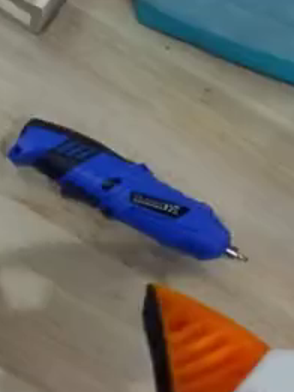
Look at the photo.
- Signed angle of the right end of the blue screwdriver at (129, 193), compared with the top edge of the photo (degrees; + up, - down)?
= -30
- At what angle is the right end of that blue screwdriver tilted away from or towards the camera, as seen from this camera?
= away by 6°
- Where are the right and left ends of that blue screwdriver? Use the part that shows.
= (245, 261) and (20, 130)
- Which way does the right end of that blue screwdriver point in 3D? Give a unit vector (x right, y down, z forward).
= x=0.85, y=0.51, z=0.13
